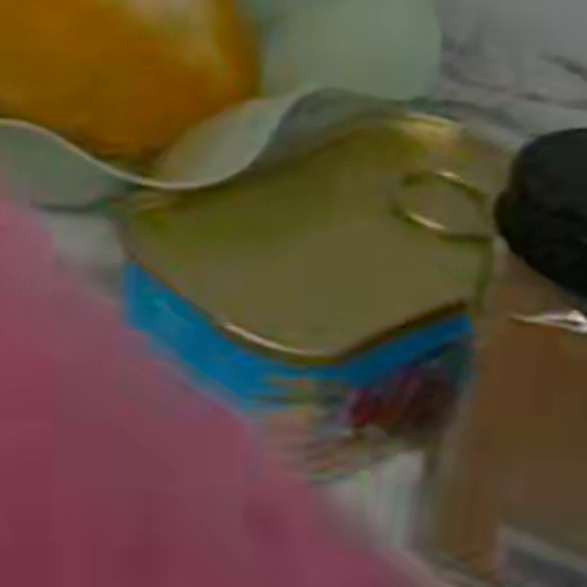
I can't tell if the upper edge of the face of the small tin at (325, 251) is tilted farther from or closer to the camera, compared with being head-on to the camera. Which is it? farther from the camera
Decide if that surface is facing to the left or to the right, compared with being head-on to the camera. to the right
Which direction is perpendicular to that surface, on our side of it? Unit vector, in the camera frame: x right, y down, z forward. [0.12, -0.72, -0.69]
